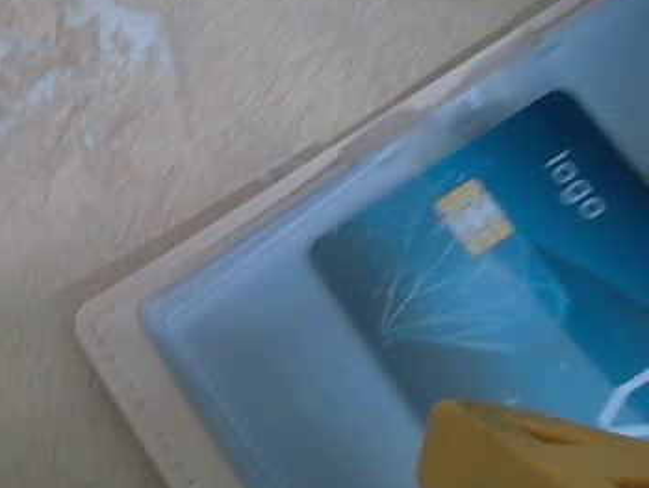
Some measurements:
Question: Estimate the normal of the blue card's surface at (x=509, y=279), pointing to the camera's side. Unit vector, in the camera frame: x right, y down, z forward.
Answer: (0.22, -0.10, -0.97)

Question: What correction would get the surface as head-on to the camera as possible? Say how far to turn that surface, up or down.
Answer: turn it down by 4 deg

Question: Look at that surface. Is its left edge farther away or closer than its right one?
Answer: closer

